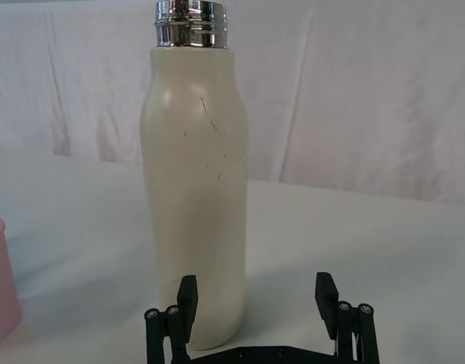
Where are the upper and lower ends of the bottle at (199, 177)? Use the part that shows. (181, 0) and (218, 346)
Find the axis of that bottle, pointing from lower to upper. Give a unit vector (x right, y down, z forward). x=-0.07, y=-0.95, z=-0.31
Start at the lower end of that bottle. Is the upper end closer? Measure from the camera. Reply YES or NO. YES
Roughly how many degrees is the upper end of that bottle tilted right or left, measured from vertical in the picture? 6° left.
